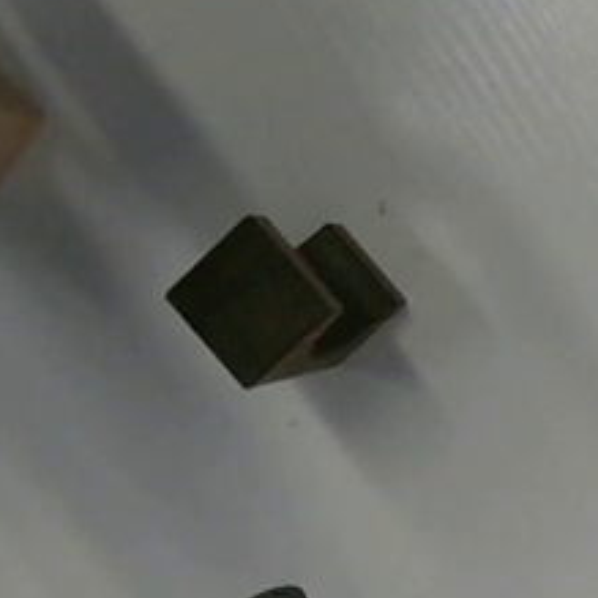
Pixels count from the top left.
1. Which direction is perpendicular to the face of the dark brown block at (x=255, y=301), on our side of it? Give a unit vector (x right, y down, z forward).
x=-0.35, y=0.01, z=-0.94
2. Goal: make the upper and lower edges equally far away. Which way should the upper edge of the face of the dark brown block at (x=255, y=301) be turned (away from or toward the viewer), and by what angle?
turn it away from the viewer by 1 degree
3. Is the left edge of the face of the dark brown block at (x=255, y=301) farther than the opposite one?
yes
